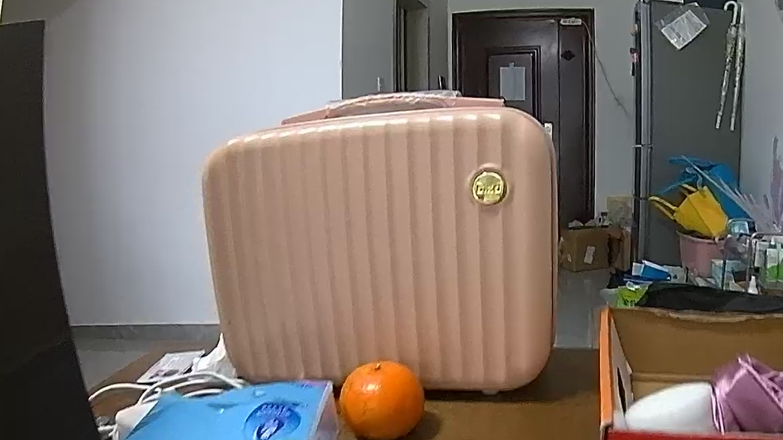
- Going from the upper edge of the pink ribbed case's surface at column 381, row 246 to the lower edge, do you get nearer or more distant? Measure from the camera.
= more distant
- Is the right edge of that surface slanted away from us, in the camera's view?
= no
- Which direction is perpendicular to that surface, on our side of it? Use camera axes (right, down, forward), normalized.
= (-0.28, 0.13, -0.95)
